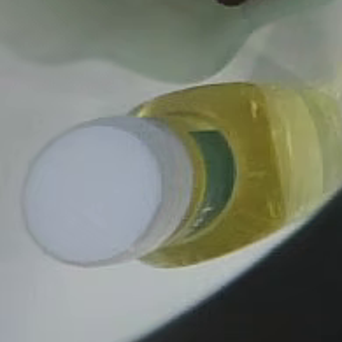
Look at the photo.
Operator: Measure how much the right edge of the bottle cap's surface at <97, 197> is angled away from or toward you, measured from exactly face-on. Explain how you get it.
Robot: Normal (right, down, forward): [-0.34, 0.04, -0.94]
Result: Toward by 23 degrees.
